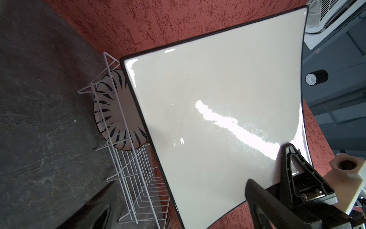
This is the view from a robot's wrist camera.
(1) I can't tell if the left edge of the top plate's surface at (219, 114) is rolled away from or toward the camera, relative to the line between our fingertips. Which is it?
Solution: Toward
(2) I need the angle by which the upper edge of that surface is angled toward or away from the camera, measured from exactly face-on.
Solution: 13 deg toward
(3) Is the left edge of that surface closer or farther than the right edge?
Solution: Closer
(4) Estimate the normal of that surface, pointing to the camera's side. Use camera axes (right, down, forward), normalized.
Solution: x=0.31, y=0.18, z=-0.93
